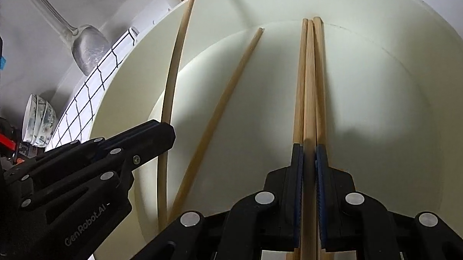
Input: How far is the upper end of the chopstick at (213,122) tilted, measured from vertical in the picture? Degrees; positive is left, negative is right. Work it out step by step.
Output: Ends: upper (262,28); lower (173,220)
Result: -25
